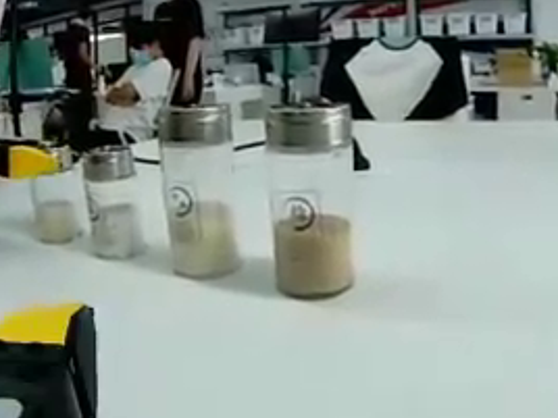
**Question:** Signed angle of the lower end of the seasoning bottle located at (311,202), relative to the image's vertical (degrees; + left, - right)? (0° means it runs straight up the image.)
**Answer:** -3

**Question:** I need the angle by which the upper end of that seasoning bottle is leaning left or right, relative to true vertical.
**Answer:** 0 degrees.

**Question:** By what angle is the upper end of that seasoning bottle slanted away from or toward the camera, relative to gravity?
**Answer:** 0 degrees.

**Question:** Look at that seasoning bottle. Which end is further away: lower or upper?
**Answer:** The lower end.

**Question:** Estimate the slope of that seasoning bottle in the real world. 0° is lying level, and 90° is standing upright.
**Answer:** 90 degrees.

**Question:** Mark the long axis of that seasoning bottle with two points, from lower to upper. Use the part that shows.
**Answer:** (316,297) and (306,105)

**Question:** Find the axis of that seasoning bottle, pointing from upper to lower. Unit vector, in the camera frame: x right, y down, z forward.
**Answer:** [0.06, 0.95, 0.31]

